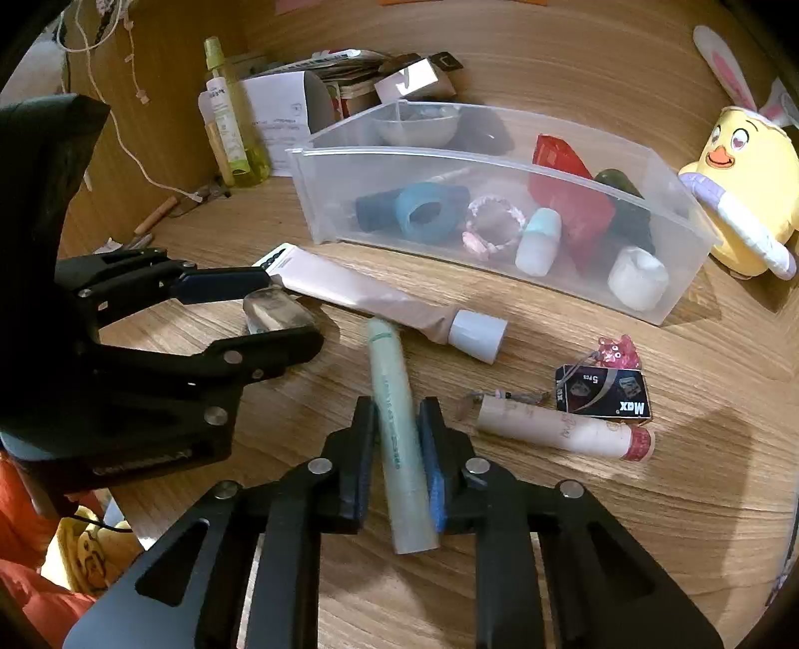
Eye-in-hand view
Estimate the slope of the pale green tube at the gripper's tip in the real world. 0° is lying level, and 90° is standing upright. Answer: 1°.
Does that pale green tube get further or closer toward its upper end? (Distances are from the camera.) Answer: Further.
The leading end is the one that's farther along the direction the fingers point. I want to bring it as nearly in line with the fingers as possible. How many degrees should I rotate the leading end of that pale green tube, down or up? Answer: Turn it down by 35°.
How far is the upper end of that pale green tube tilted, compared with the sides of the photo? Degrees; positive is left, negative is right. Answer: 9
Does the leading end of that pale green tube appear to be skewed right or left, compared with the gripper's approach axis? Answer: Left.
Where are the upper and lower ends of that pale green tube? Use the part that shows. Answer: (380, 317) and (416, 553)
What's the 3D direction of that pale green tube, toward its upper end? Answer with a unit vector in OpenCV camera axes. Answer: (-0.14, -0.74, 0.66)
